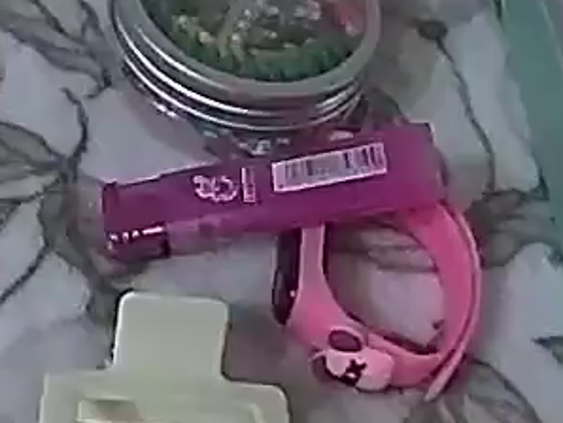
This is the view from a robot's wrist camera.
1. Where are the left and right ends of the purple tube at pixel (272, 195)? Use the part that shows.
(102, 229) and (442, 160)
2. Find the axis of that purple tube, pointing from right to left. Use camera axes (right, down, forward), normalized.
[-0.98, 0.19, 0.06]
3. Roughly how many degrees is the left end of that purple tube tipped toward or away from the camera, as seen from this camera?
away from the camera by 4 degrees
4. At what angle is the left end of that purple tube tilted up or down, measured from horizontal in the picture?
down by 11 degrees
